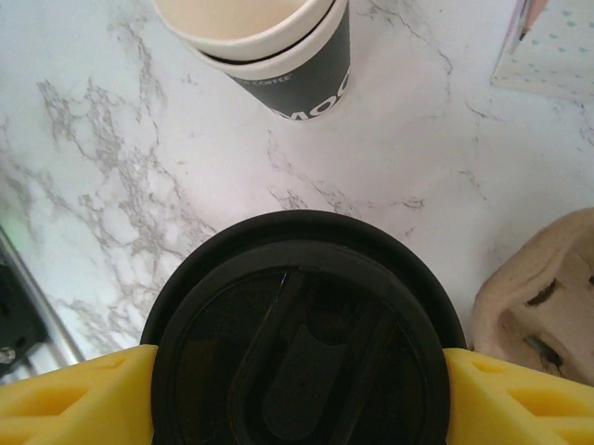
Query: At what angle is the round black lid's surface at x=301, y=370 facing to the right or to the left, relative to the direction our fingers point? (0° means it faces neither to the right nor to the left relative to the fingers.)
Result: 4 degrees left
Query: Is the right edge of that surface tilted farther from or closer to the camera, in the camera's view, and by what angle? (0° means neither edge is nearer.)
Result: 4 degrees closer
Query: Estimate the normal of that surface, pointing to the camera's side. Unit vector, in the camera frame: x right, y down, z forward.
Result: (-0.08, -0.03, -1.00)
